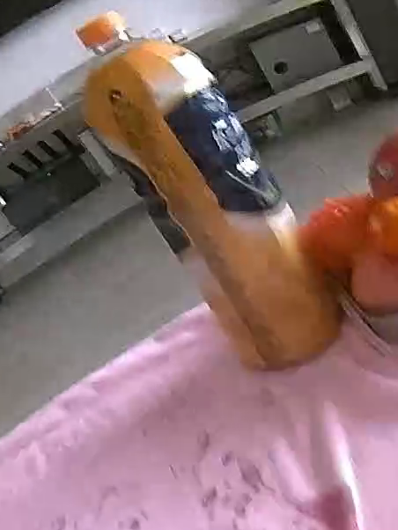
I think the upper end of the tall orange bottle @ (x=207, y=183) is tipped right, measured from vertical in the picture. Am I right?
no
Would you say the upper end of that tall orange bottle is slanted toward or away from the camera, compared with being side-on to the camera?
toward
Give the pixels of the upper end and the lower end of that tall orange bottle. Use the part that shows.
(x=100, y=15) and (x=303, y=361)
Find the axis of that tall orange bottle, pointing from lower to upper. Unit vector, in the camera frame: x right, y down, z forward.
(-0.47, -0.82, -0.33)
